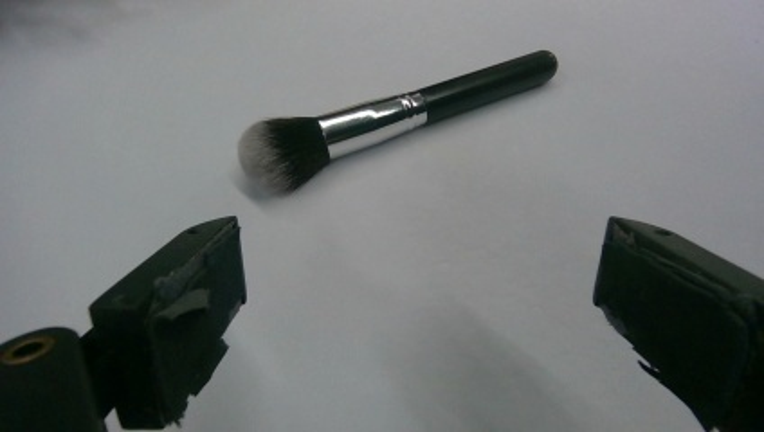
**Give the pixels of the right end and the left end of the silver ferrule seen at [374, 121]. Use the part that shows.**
[425, 107] and [323, 135]

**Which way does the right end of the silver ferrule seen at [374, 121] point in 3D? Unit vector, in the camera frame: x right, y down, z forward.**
[0.93, -0.31, 0.21]

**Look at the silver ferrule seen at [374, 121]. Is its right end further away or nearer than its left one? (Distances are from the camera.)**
further away

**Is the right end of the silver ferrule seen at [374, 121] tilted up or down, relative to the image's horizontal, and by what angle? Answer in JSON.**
{"direction": "up", "degrees": 15}

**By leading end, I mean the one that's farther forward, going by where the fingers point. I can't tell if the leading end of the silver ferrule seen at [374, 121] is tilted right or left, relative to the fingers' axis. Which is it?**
right

